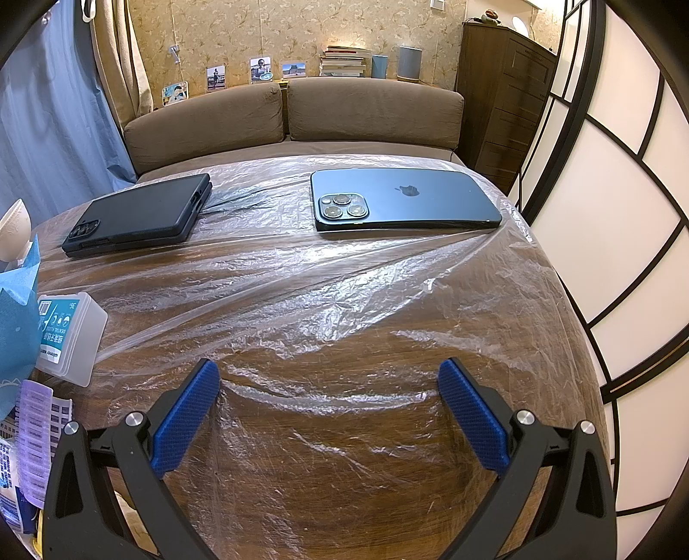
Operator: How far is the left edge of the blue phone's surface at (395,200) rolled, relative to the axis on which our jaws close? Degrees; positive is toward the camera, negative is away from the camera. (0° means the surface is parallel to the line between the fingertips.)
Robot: 0
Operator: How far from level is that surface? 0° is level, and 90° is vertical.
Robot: 0 deg
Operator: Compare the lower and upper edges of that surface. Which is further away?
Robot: The upper edge
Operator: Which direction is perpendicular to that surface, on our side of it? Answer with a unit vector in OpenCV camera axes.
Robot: (0.04, -0.60, -0.80)
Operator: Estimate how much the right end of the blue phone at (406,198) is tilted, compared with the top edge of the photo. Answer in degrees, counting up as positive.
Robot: -3
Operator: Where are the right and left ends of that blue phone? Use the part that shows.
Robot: (501,207) and (311,198)
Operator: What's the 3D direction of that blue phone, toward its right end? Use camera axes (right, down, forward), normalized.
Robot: (1.00, -0.03, 0.07)
